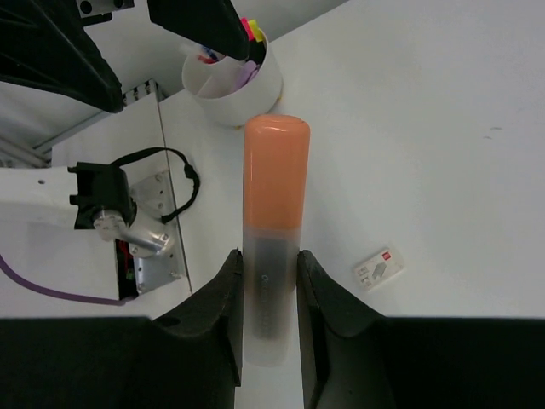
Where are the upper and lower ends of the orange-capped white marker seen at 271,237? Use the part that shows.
278,115 and 264,365

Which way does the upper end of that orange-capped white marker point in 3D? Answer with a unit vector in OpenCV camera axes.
[0.05, -0.94, -0.34]

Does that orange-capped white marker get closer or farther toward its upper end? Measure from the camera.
Closer.

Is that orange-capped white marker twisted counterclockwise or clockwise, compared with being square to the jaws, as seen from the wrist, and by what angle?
Clockwise by 4 deg.

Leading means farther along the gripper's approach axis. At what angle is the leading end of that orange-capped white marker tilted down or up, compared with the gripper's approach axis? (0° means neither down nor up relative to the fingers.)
Up by 62 deg.

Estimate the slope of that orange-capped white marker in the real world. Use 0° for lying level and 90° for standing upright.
38 deg.

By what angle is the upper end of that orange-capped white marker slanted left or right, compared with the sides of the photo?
Right by 3 deg.

